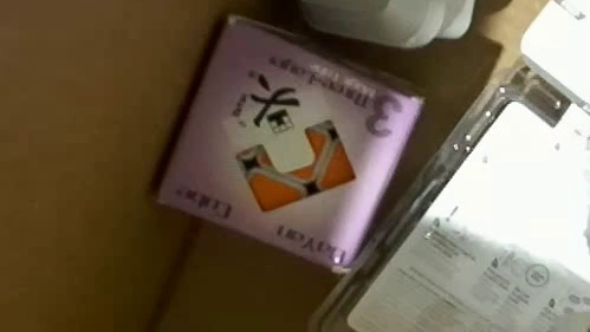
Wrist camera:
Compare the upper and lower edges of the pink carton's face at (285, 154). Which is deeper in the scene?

lower

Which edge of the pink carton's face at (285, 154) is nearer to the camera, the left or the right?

right

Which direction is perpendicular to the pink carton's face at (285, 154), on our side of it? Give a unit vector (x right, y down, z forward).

x=-0.18, y=0.18, z=-0.97

